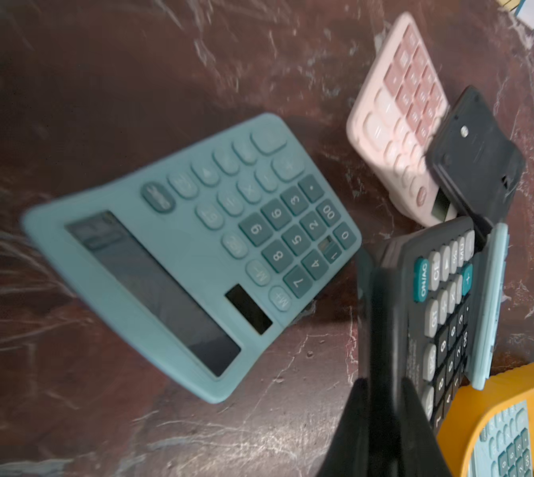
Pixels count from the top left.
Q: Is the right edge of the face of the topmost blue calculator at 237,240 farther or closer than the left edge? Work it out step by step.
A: Normal (right, down, forward): [0.27, -0.17, -0.95]
Result: Farther.
